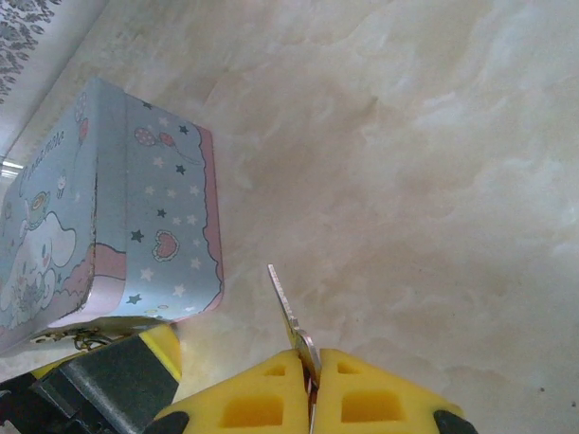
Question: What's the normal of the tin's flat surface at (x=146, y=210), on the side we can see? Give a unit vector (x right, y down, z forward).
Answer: (0.74, -0.37, -0.56)

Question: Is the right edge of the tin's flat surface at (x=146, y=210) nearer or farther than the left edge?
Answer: farther

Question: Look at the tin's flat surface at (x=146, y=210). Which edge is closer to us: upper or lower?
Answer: lower

